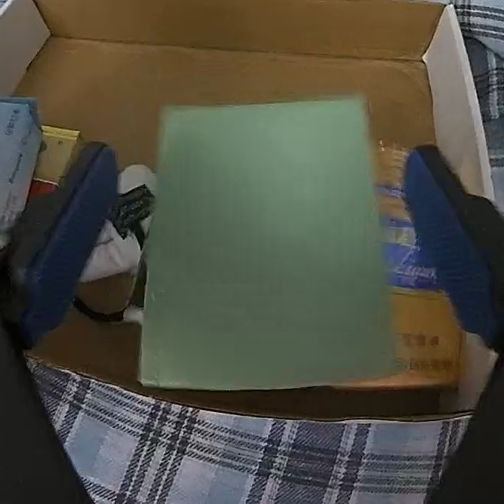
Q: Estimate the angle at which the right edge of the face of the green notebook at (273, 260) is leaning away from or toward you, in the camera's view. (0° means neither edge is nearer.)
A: 4° away from me
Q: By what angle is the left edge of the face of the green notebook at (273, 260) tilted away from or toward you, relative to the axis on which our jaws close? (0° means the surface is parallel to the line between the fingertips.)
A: 2° toward me
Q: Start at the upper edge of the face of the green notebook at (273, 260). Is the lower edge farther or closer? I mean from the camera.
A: Closer
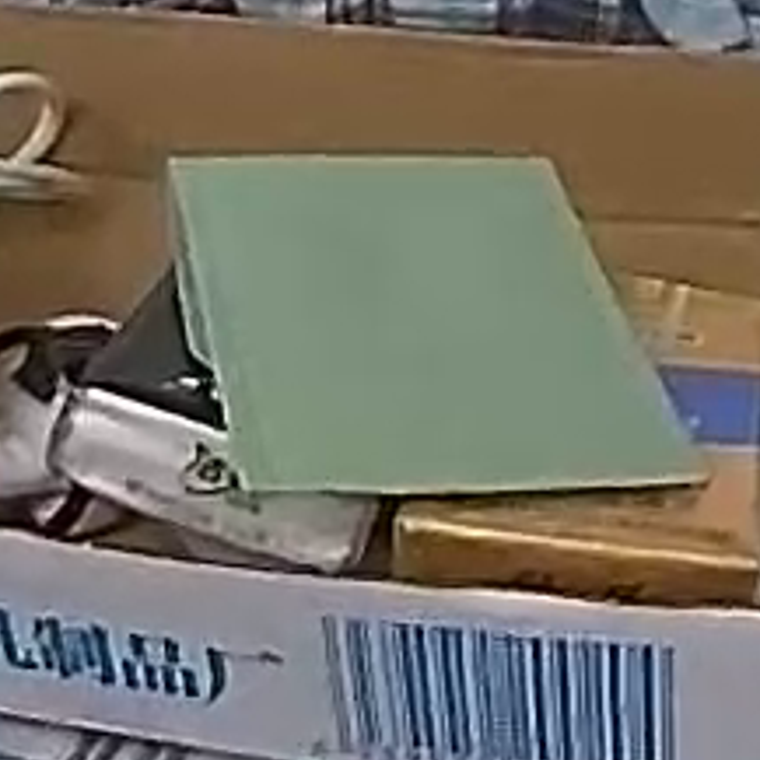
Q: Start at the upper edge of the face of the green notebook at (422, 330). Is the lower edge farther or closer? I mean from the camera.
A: Closer
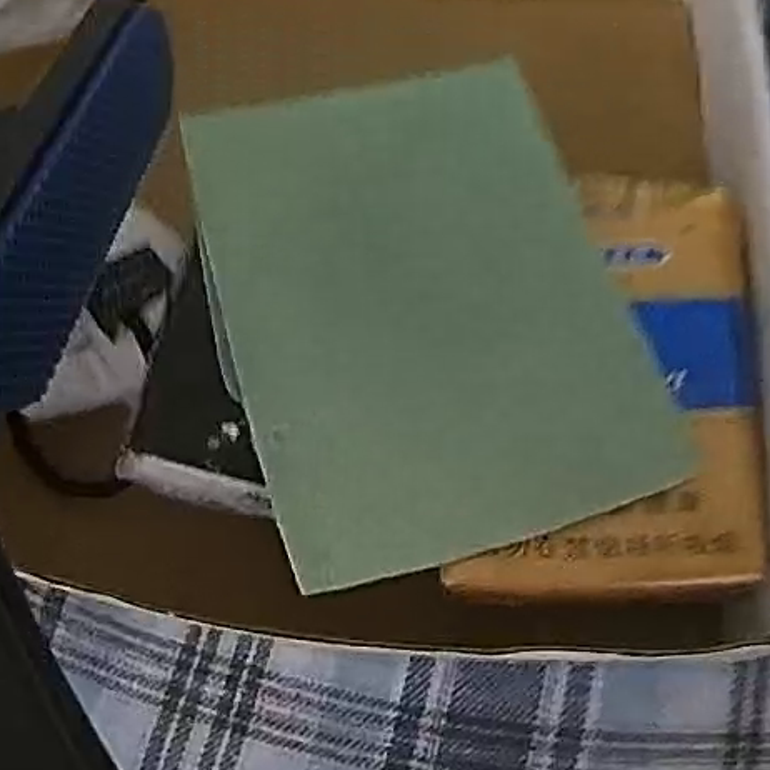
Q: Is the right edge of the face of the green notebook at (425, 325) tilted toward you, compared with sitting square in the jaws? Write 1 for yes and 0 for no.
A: 0
